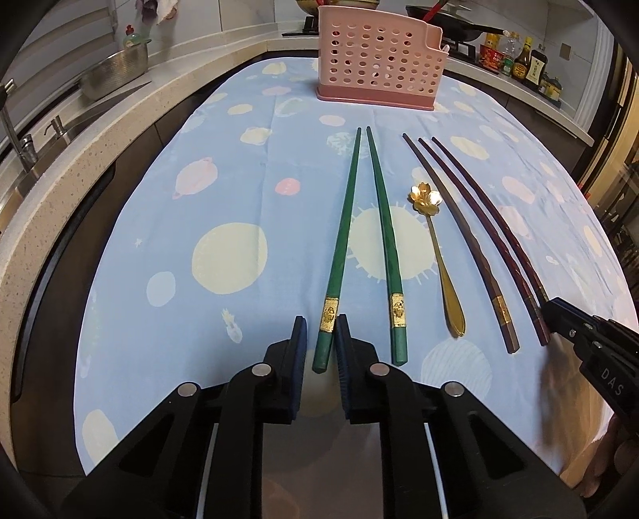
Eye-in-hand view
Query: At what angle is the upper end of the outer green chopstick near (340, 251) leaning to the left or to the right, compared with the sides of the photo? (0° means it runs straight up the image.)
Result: 10° right.
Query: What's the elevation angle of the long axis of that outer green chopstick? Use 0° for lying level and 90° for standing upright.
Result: 0°.
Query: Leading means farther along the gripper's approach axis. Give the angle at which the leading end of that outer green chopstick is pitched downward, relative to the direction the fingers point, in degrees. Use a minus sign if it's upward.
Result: -42
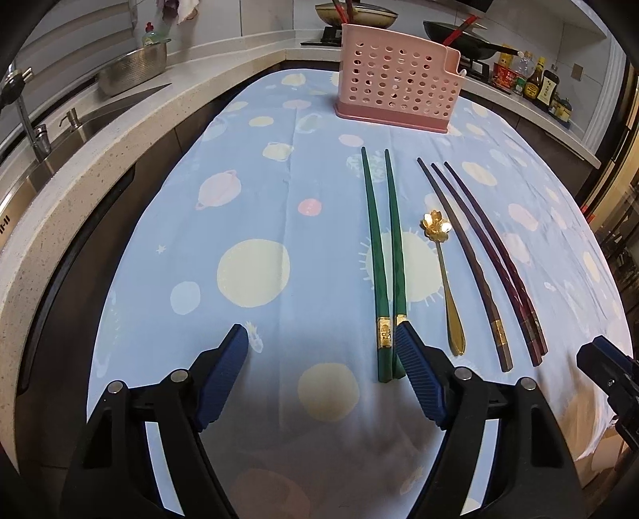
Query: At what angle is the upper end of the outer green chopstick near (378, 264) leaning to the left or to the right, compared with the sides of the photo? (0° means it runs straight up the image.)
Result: 6° left.
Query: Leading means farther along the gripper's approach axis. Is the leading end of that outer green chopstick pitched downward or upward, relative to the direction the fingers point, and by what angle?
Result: 40° up.
